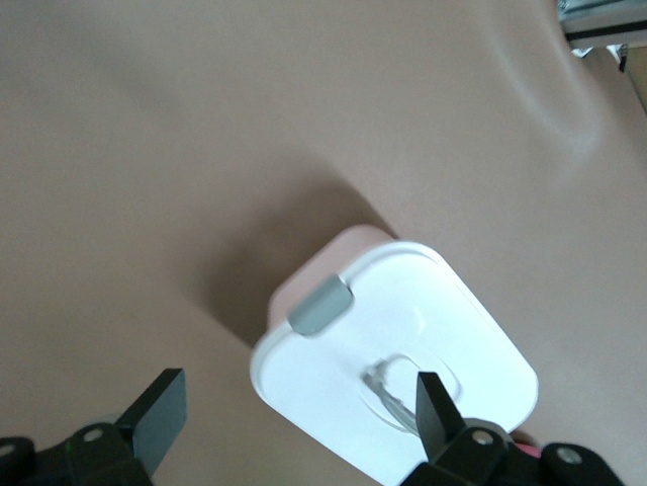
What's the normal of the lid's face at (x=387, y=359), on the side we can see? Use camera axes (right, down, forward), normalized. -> (0.12, 0.33, -0.94)
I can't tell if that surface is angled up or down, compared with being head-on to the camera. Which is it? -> Down.
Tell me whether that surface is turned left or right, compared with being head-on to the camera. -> Right.
